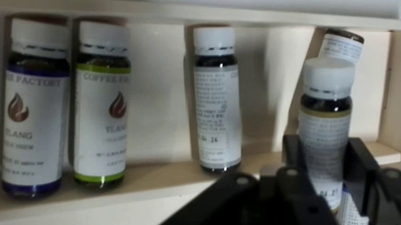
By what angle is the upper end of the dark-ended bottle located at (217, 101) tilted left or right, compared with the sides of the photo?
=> 3° left.
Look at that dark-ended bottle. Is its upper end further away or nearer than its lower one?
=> Nearer.
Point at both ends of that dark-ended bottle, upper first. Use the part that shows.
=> (213, 27) and (220, 173)
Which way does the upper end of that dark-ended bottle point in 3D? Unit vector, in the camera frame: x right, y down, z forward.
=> (-0.06, -0.97, -0.22)
